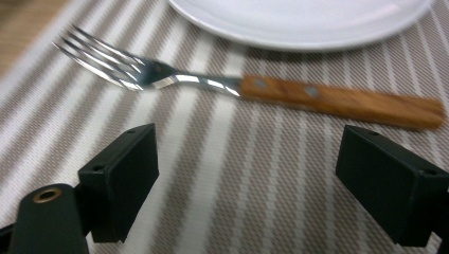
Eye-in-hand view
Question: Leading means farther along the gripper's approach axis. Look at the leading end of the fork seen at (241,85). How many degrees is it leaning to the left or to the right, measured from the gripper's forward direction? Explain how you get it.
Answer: Ends: left (53,56); right (444,118)
Axis, right to left (right, down, forward): (-0.95, -0.20, 0.25)
Fingers: (-0.01, -0.31, 0.95)
Result: 72° left

